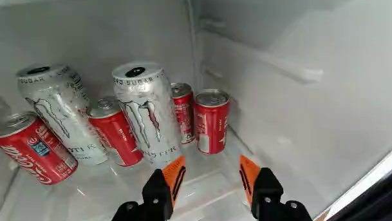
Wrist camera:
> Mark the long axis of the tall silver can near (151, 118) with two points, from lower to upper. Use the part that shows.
(167, 166) and (133, 61)
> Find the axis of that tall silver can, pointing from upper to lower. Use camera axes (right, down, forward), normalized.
x=0.09, y=0.88, z=0.47
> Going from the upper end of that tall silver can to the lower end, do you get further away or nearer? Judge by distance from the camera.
Further away
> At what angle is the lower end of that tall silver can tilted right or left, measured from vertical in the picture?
18° right
